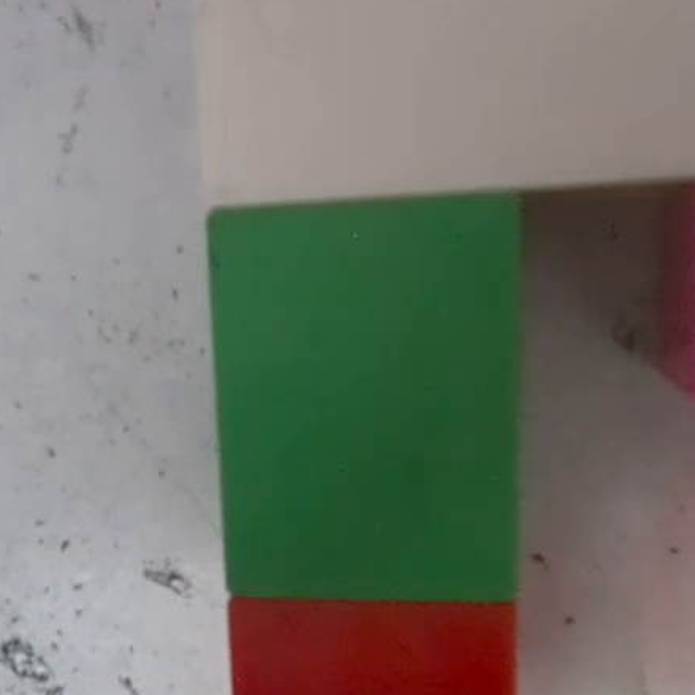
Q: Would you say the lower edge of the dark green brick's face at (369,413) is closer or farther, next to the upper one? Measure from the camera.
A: farther
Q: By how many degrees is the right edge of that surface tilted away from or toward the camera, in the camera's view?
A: toward by 10 deg
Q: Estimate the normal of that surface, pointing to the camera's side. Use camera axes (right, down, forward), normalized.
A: [-0.19, 0.08, -0.98]
